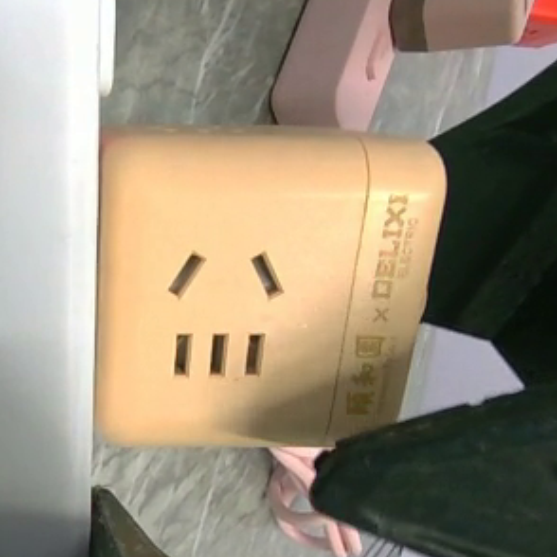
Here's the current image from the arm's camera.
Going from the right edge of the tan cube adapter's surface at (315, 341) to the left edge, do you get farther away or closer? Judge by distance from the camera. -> Closer
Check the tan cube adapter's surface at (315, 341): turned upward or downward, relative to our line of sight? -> Downward
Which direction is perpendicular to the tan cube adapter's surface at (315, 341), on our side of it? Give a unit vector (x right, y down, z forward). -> (0.31, 0.21, -0.93)
